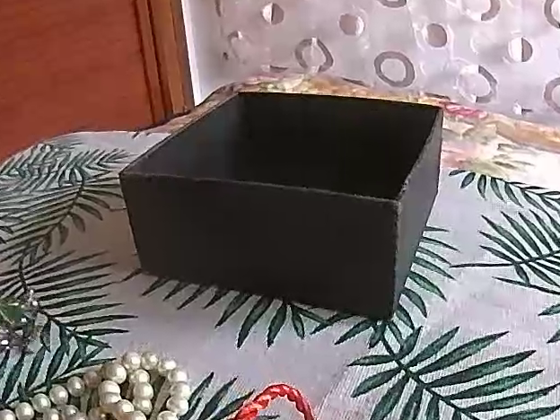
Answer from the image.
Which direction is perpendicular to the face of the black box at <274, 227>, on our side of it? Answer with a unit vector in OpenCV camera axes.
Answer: x=-0.39, y=0.46, z=-0.80
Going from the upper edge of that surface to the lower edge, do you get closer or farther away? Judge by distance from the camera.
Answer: Farther away.
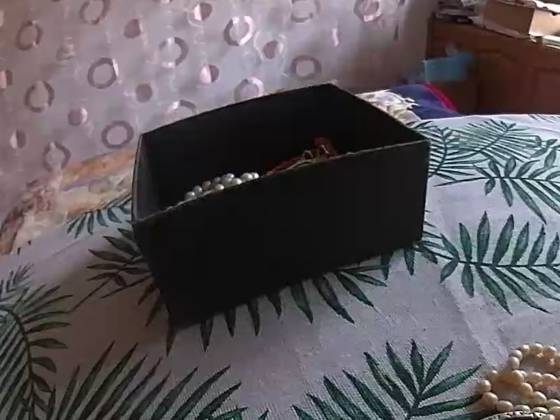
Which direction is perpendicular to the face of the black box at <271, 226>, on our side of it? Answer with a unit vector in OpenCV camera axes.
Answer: x=0.28, y=0.45, z=-0.85
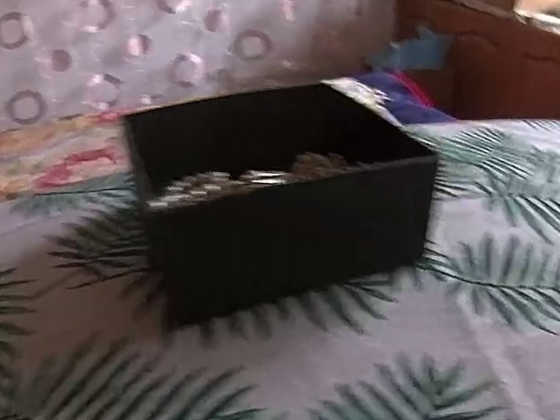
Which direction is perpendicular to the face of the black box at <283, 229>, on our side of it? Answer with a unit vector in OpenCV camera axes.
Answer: x=0.36, y=0.46, z=-0.81
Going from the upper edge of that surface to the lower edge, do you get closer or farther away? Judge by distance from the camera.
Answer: Farther away.
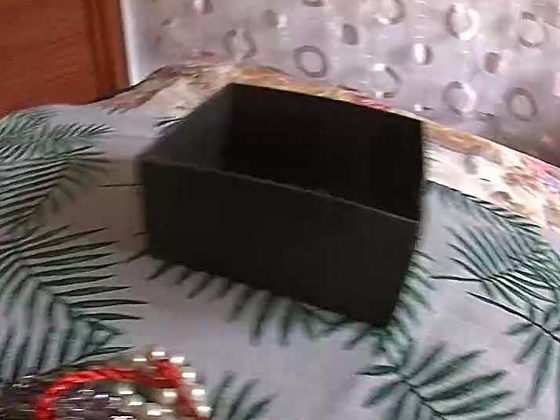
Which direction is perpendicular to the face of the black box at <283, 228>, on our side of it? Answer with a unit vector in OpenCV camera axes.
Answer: x=-0.29, y=0.48, z=-0.83
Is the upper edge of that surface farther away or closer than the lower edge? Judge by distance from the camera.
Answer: Closer.
